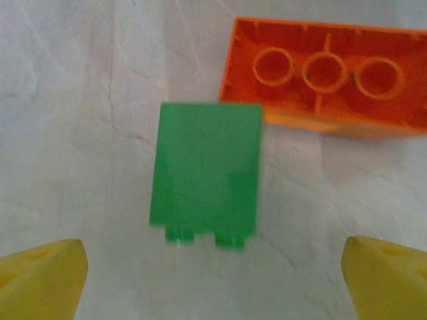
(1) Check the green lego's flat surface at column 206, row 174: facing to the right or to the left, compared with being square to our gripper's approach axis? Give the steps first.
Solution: Normal (right, down, forward): x=-0.19, y=-0.10, z=-0.98
Fingers: x=-0.01, y=-0.49, z=0.87
Result: Left.
